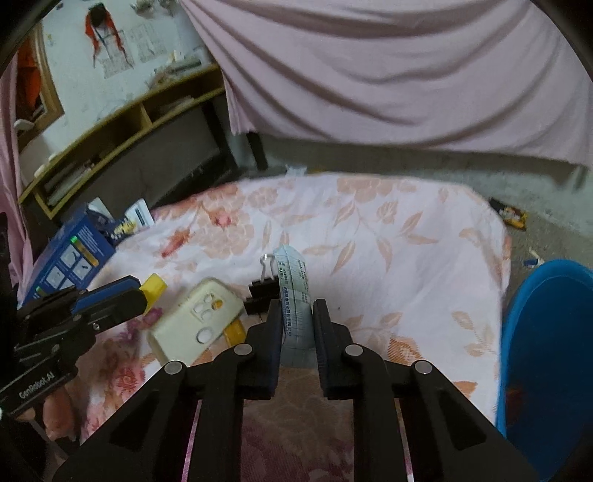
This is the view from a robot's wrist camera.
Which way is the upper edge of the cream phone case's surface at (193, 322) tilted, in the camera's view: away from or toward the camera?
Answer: away from the camera
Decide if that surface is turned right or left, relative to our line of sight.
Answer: left
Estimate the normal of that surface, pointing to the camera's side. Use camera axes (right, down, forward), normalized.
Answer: [-0.15, -0.78, -0.61]
